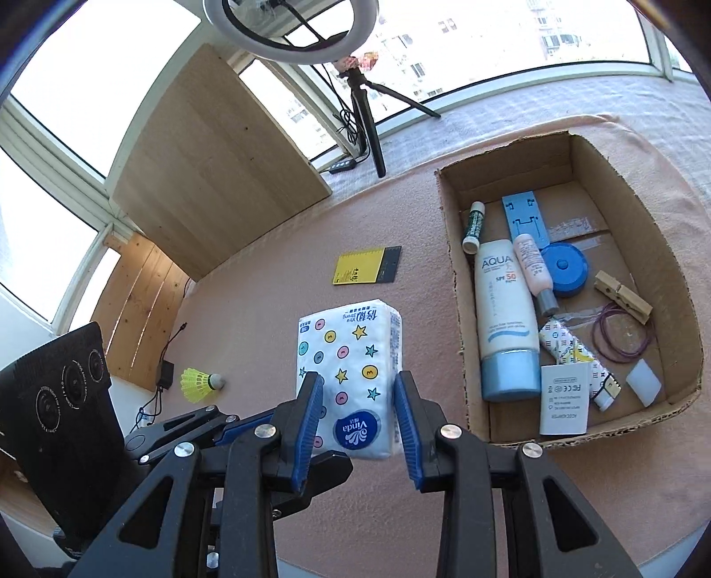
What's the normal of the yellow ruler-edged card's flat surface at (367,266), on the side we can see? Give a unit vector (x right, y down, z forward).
(-0.56, -0.48, -0.67)
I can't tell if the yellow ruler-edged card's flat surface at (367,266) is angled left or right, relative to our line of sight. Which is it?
left
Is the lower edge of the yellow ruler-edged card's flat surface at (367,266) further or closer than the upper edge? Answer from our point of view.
closer
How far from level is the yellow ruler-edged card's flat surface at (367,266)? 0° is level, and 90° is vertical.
1°
